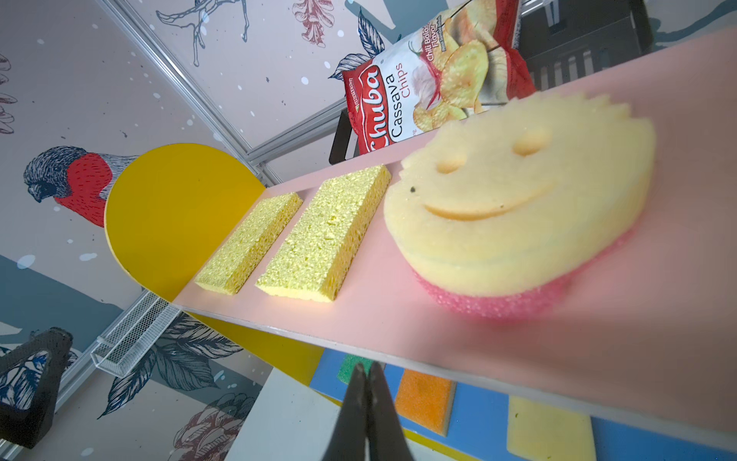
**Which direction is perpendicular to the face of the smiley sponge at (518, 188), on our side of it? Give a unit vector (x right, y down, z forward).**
[-0.52, -0.65, -0.55]

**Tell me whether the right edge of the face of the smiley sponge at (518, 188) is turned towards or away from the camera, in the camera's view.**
towards the camera

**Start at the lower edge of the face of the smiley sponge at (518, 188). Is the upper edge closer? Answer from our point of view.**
no

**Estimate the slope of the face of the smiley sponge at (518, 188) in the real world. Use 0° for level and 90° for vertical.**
1 deg

